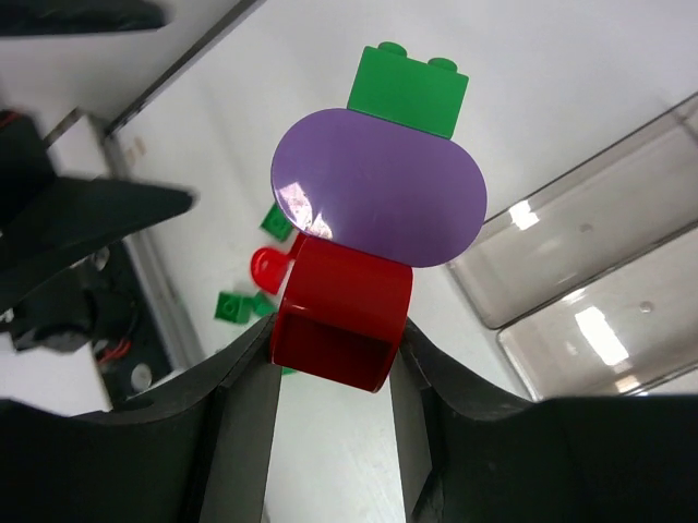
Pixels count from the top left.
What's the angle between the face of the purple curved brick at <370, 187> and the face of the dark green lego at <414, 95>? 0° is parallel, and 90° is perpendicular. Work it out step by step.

Normal (right, down, forward): x=-0.02, y=0.03, z=-1.00
Other normal: x=0.00, y=0.03, z=-1.00
Result: 2°

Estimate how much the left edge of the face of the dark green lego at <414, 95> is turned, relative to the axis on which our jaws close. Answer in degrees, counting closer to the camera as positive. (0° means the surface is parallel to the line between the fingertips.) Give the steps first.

Normal (right, down, forward): x=0.00, y=0.03, z=-1.00
Line between the fingertips: x=1.00, y=-0.01, z=-0.01
Result: 1

